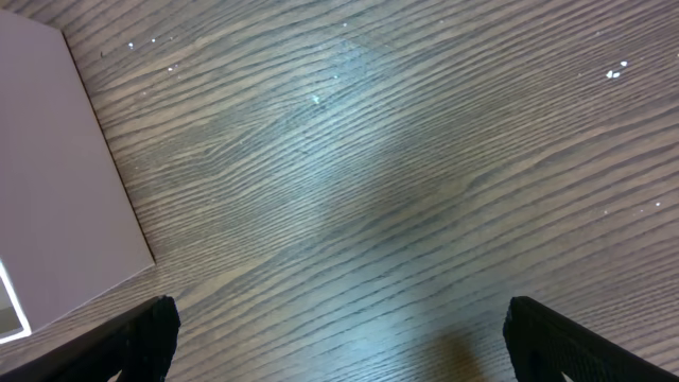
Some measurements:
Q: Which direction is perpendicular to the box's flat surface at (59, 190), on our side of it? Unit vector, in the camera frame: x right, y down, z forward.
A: x=0.95, y=-0.31, z=-0.08
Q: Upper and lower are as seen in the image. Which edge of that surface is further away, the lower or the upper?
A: Upper.
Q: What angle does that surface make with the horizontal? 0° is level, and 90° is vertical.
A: 88 degrees.
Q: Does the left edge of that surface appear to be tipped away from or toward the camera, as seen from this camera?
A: Toward.
